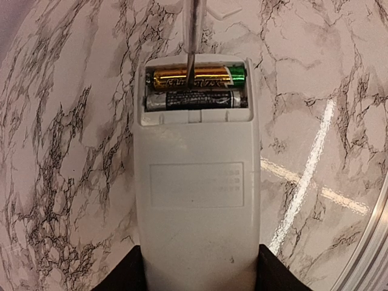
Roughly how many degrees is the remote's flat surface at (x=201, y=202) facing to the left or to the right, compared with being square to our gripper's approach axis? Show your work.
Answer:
Normal (right, down, forward): (-0.07, -0.06, -1.00)
Fingers: (0.02, -0.39, 0.92)
Result: To the left by 2 deg
